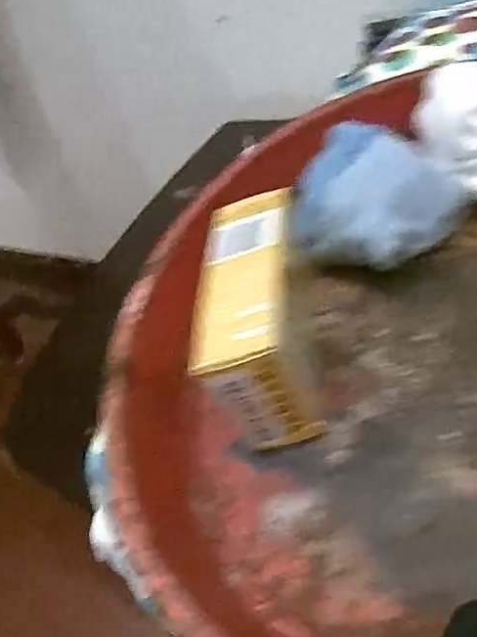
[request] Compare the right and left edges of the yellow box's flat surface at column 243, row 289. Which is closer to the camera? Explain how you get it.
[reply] Normal (right, down, forward): [-0.41, -0.65, -0.65]
Result: the right edge
